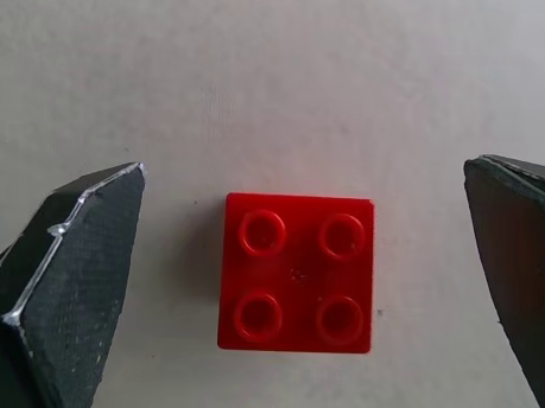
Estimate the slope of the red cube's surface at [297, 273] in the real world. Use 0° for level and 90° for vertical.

3 degrees

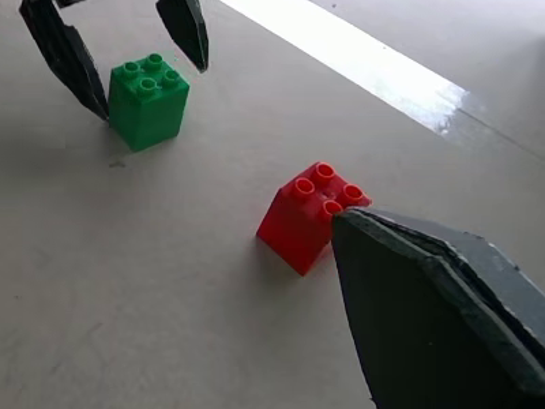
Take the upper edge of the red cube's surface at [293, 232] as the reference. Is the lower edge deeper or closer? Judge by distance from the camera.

Deeper

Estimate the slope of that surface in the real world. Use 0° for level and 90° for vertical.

85 degrees

